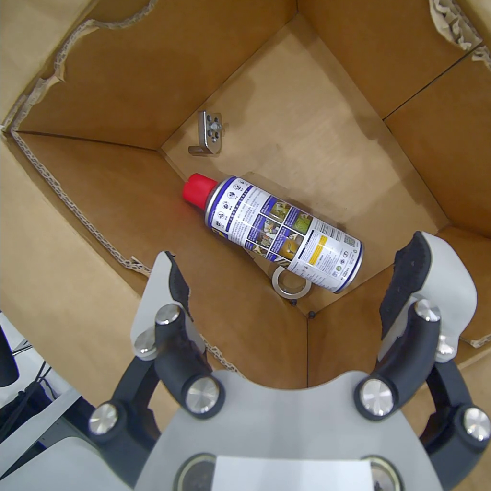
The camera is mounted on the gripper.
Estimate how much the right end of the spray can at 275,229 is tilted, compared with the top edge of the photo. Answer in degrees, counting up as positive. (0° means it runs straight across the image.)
-28
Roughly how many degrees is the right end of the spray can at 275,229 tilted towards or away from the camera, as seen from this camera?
Towards the camera by 5°.
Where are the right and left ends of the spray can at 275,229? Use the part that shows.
356,273 and 186,182
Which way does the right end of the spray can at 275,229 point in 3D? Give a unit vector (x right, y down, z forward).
x=0.86, y=0.48, z=-0.15
